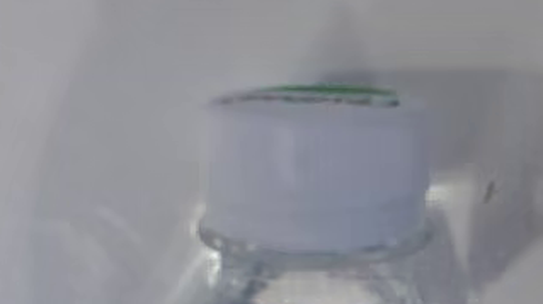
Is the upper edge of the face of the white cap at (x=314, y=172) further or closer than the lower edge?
Closer.
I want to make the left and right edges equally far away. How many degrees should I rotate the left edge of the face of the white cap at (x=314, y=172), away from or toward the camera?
Turn it away from the camera by 5 degrees.
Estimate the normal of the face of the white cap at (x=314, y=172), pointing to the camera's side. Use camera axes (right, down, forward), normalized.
x=0.04, y=0.20, z=-0.98
